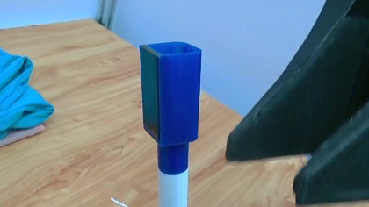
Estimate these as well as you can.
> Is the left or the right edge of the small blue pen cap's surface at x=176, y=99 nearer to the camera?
Left.
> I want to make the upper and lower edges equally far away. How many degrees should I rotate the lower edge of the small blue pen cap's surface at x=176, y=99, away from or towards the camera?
Turn it towards the camera by 17 degrees.
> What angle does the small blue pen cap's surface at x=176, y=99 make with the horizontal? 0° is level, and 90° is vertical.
73 degrees.
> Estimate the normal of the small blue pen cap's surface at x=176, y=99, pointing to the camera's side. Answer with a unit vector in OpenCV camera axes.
(0.38, 0.28, -0.88)
